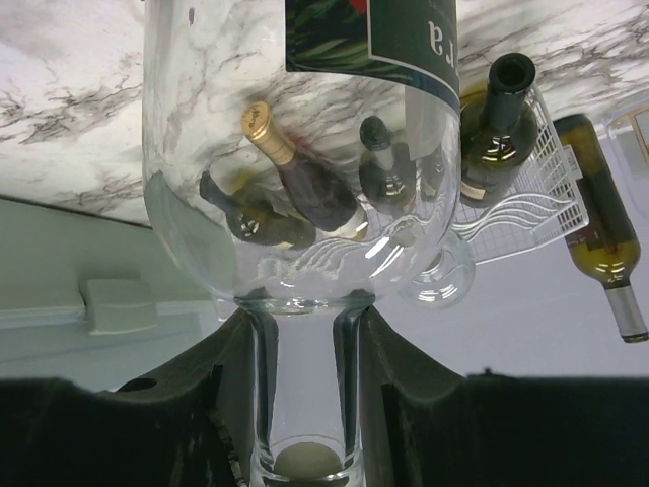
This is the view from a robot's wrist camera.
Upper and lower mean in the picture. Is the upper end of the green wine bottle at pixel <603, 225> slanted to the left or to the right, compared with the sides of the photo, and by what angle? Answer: left by 13°
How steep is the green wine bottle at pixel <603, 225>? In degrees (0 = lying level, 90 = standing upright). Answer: 82°
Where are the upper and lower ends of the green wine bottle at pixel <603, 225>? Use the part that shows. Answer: <578, 113> and <629, 342>
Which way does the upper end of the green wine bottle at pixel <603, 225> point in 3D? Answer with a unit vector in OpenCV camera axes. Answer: x=-0.19, y=-0.98, z=0.05
